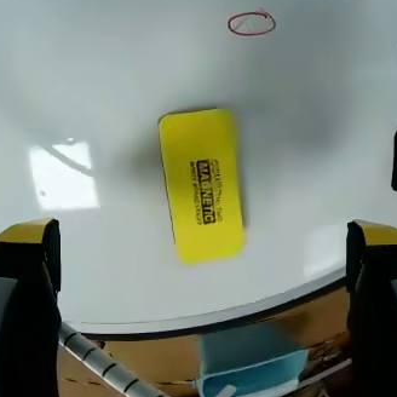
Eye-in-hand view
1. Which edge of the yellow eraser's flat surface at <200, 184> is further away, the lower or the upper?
lower
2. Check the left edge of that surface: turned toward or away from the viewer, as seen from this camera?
toward
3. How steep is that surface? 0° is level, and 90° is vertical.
2°
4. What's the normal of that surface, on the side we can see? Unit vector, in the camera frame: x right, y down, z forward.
[0.13, 0.30, -0.95]
